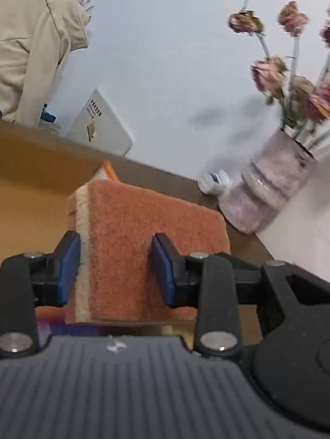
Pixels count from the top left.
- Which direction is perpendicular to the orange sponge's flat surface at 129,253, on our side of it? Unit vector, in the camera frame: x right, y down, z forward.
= [0.64, -0.31, -0.71]
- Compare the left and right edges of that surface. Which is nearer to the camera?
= left
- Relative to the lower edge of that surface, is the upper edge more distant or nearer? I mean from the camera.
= more distant
